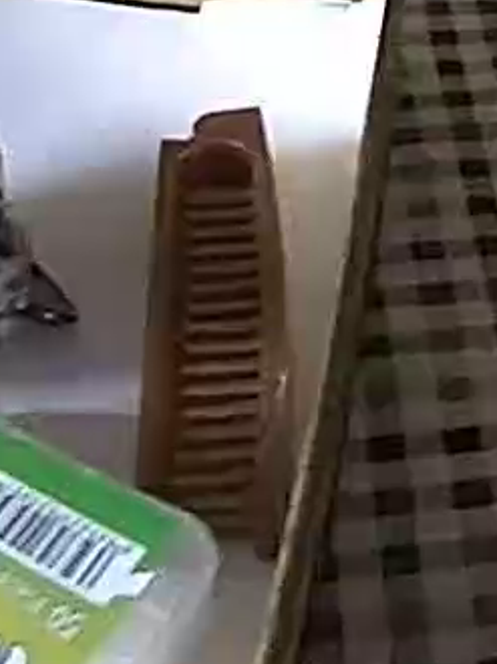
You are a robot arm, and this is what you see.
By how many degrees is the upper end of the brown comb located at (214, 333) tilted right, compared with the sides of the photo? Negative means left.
-1

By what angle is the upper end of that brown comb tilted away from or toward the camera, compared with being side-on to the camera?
away by 38°

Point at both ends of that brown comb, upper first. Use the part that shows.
(213, 108) and (218, 556)

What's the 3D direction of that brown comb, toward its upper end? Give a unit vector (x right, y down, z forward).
x=-0.02, y=-0.80, z=0.60

